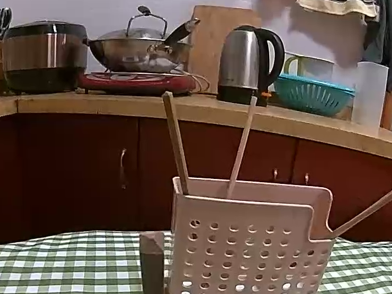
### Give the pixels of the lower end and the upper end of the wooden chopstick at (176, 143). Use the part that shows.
(187, 194) and (165, 91)

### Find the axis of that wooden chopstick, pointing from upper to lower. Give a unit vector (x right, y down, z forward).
(0.13, 0.83, 0.53)

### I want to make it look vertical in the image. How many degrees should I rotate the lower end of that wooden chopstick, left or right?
turn it 12 degrees left

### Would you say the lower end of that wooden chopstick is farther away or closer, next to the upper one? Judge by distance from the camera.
farther away

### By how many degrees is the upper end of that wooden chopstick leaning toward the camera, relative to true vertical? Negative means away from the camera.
21

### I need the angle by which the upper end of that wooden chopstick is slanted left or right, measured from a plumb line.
14 degrees left

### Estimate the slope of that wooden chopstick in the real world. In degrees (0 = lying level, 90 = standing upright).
65 degrees

